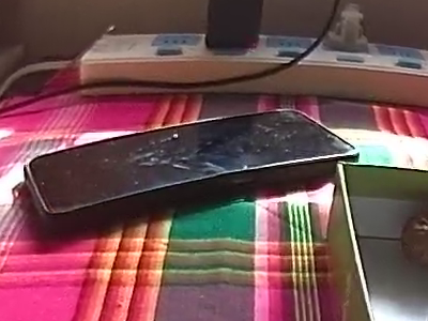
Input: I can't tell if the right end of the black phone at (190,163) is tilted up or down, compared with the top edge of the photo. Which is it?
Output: Up
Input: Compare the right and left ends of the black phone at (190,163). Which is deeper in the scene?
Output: The right end
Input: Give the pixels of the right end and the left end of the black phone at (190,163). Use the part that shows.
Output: (357,140) and (27,200)
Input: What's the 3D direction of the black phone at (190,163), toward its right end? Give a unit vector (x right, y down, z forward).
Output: (0.93, -0.13, 0.35)
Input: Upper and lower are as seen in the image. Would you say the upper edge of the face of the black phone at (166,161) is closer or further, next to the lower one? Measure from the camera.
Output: Further
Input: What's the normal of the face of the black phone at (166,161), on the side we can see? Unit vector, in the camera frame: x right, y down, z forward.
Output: (0.01, -0.91, -0.41)
